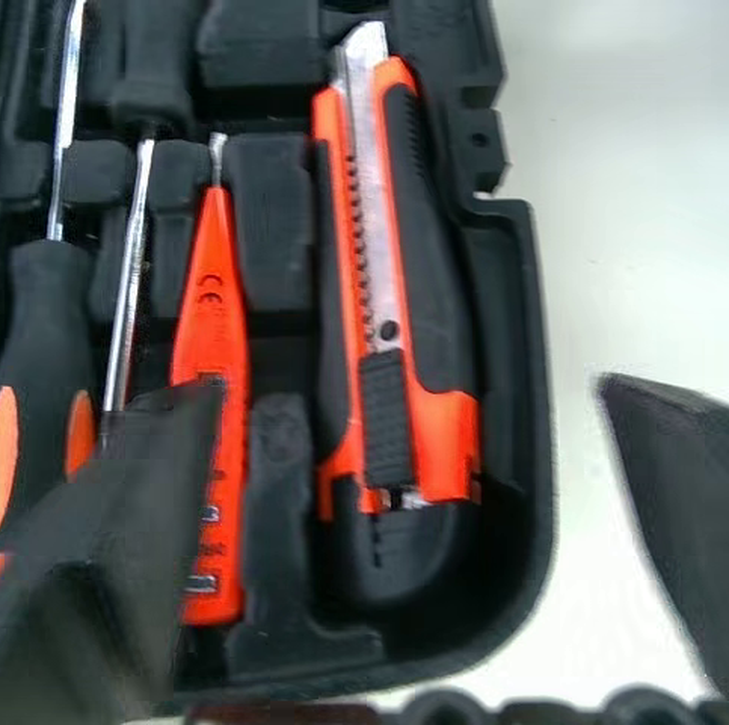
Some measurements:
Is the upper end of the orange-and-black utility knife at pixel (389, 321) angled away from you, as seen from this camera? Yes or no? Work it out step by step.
Ends: upper (362, 22); lower (413, 603)
Axis, lower to upper (right, down, forward): x=-0.07, y=-0.94, z=0.34
Result: yes
